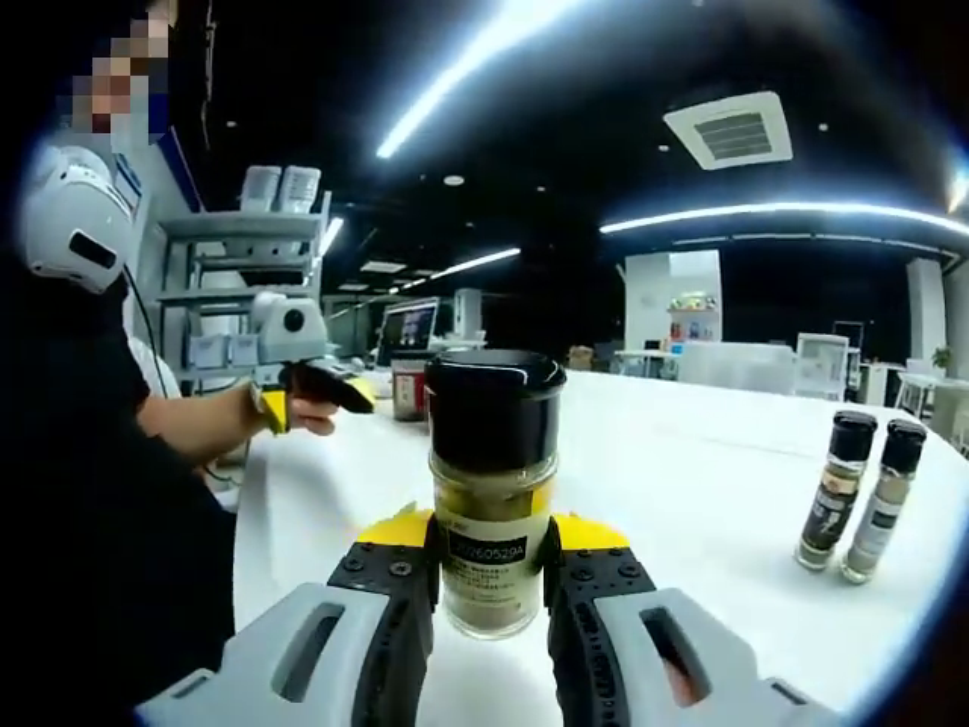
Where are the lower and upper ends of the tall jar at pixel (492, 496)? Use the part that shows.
(492, 638) and (491, 350)
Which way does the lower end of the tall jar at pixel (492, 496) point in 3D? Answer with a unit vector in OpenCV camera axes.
(0.01, 0.99, 0.15)
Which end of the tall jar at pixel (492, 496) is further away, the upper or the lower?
Lower
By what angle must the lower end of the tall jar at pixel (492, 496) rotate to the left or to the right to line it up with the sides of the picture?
0 deg
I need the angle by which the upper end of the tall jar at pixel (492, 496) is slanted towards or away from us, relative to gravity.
Towards by 3 deg
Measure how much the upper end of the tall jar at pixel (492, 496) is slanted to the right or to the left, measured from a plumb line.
0 deg
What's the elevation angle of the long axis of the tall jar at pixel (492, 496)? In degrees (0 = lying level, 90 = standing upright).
87 deg
